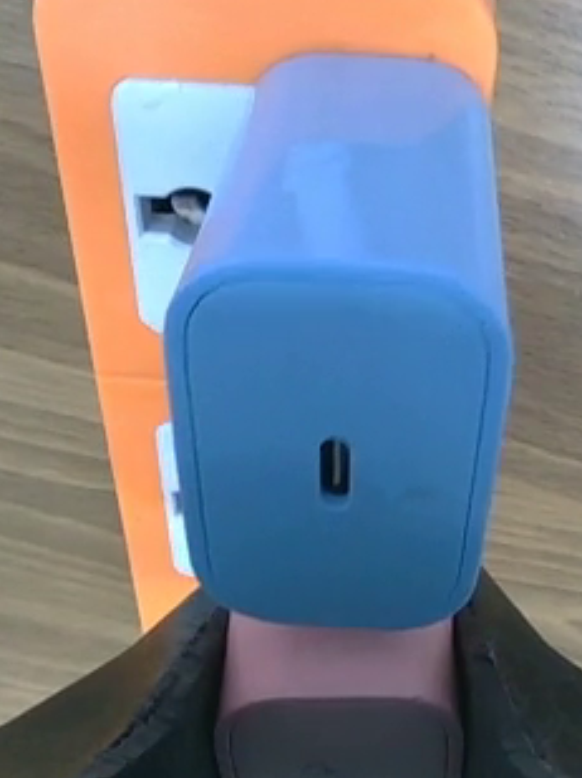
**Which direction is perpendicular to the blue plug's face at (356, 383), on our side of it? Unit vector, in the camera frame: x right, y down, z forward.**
x=-0.10, y=0.58, z=-0.81

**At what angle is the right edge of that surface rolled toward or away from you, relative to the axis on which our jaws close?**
2 deg toward me

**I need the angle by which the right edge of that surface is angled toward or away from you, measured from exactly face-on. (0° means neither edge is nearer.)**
4 deg toward me

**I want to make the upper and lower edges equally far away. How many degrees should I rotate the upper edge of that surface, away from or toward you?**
turn it 35 deg away from me

